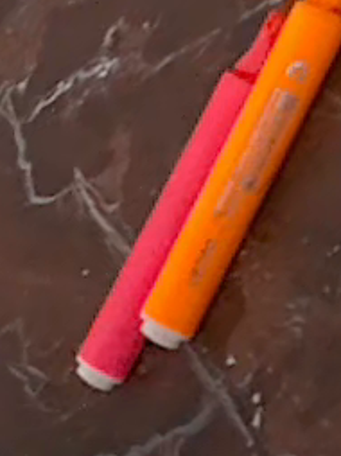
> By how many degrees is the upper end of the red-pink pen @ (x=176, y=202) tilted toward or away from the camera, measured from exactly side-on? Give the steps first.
Ends: upper (x=271, y=12); lower (x=86, y=383)
Axis, lower to upper (right, down, forward): [0.45, -0.89, -0.13]
Result: 7 deg toward
